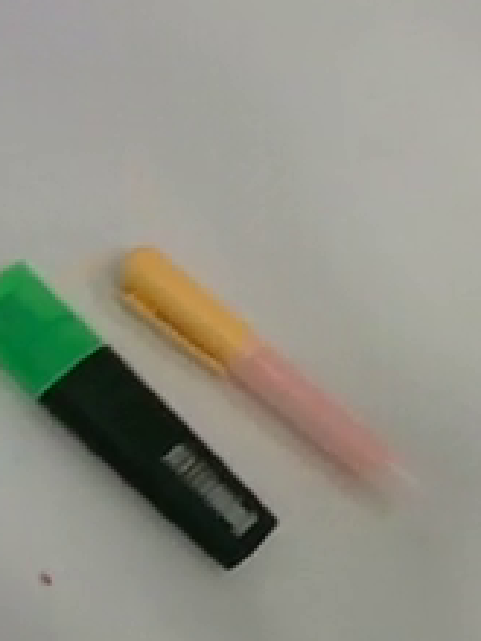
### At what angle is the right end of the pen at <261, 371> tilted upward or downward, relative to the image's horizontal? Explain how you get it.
Ends: right <388, 472>; left <123, 261>
Result: 39° down

